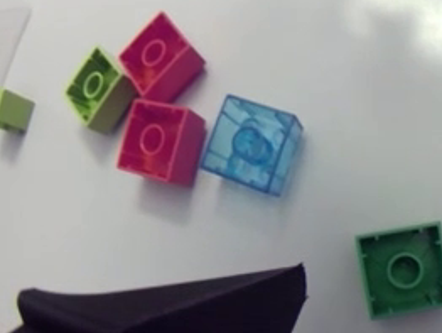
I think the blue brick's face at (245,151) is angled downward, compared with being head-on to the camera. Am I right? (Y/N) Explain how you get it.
Normal (right, down, forward): (-0.31, -0.24, -0.92)
Result: N
